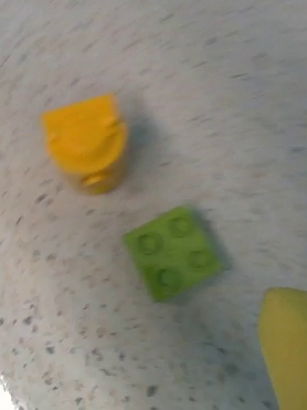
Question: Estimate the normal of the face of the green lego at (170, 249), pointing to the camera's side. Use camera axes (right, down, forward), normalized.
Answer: [0.08, -0.17, -0.98]

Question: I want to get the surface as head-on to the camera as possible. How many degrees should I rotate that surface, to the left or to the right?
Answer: turn it 7 degrees left

